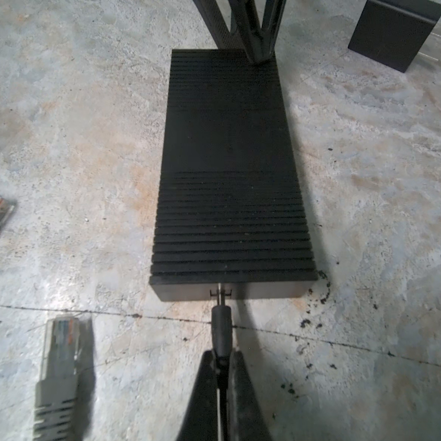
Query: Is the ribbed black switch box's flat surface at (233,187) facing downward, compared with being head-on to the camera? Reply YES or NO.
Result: NO
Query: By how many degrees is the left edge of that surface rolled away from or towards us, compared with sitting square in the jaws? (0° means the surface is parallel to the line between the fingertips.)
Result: 0°
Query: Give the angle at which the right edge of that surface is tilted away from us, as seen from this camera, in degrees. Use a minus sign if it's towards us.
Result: 4
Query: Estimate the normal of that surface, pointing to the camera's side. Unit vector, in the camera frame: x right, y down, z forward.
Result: [0.01, -0.46, -0.89]
